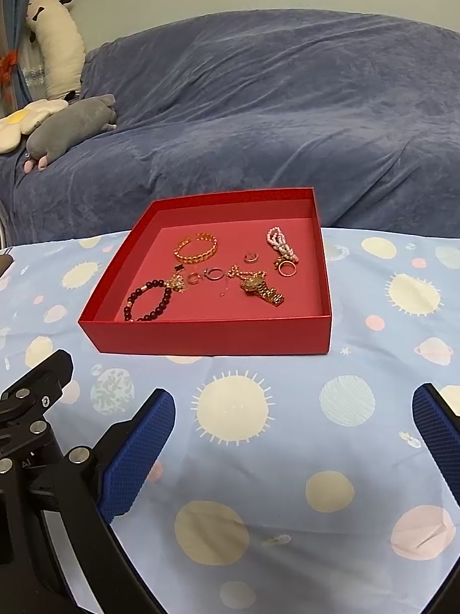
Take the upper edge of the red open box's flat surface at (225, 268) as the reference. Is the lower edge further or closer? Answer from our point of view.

closer

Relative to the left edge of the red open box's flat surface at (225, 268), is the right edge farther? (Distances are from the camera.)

no

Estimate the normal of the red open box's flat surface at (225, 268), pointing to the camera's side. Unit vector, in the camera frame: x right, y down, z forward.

(-0.17, -0.68, -0.71)

